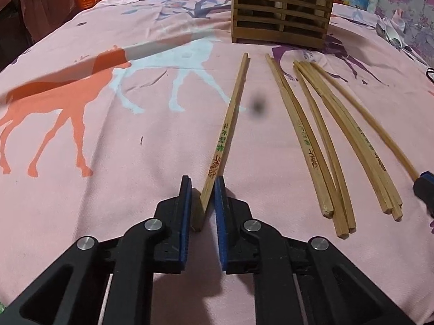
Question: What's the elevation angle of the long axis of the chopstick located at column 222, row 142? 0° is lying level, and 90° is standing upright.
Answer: 1°.

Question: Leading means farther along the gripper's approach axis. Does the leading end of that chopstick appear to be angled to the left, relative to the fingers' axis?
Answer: No.

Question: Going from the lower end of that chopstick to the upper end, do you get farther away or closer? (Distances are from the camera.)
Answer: Farther away.

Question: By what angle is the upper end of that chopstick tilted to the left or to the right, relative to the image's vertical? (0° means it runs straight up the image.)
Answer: To the right by 17°.

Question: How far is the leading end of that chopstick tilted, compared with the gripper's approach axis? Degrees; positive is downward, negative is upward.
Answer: -28

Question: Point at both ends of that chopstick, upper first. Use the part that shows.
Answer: column 247, row 53 and column 194, row 230

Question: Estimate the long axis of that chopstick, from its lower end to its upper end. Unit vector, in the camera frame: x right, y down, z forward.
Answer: (0.23, -0.77, 0.60)

